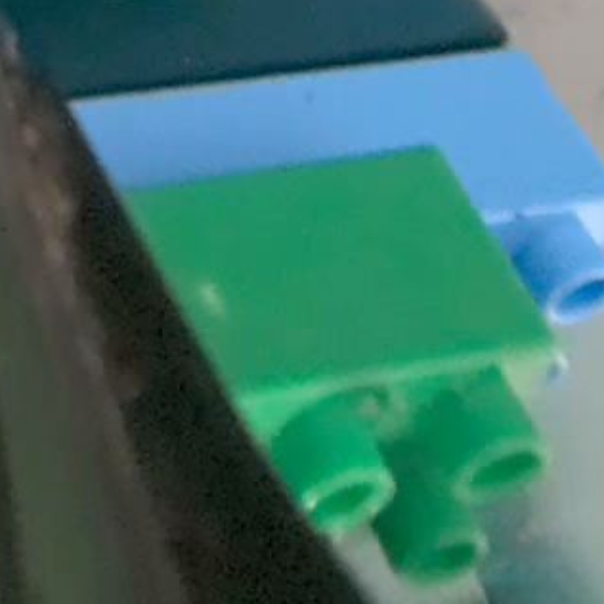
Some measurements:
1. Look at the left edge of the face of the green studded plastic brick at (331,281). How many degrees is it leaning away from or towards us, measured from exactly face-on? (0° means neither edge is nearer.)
towards by 25 degrees
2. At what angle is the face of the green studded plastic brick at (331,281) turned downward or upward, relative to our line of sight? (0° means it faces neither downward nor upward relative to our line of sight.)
up by 30 degrees
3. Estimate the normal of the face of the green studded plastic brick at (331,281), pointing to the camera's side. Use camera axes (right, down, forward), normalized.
x=0.37, y=-0.45, z=-0.81
